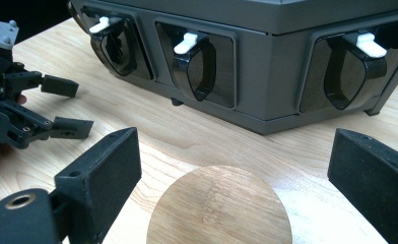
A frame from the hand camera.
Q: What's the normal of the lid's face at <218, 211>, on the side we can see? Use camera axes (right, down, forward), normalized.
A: (-0.15, -0.65, -0.75)
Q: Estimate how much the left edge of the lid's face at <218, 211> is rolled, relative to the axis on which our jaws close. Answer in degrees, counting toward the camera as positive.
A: -6
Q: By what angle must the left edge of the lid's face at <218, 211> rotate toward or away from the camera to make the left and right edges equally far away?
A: Turn it 5° toward the camera.
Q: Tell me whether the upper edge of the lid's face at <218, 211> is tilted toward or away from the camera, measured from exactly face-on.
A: Away.
